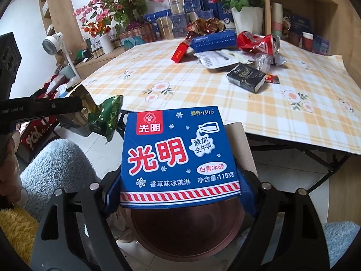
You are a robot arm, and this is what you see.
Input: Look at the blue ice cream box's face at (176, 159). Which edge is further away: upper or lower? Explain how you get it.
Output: Normal (right, down, forward): (0.00, -0.49, -0.87)
Result: Upper
